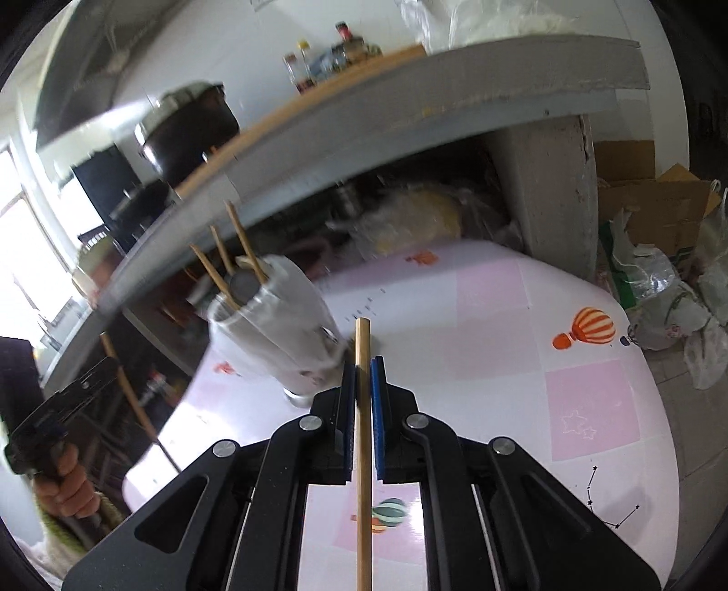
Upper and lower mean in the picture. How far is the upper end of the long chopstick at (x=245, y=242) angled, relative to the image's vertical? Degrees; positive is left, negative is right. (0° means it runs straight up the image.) 24
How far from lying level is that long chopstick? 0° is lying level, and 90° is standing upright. 75°
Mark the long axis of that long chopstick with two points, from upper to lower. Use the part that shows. (x=227, y=201) and (x=264, y=283)
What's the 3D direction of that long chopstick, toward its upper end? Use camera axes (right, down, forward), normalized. x=-0.33, y=-0.86, z=-0.39
